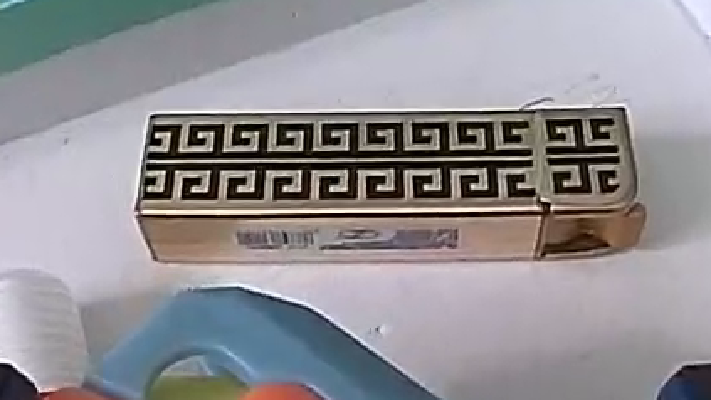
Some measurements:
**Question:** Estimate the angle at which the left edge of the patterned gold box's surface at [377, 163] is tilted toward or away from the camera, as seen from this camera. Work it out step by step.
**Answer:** Normal (right, down, forward): (-0.05, -0.50, -0.87)
Result: 2 degrees away

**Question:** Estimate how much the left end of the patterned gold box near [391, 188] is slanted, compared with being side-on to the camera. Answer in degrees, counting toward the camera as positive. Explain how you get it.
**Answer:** Ends: left [137, 183]; right [644, 190]
Axis, right to left (right, down, forward): (-1.00, -0.02, 0.03)
Result: 0

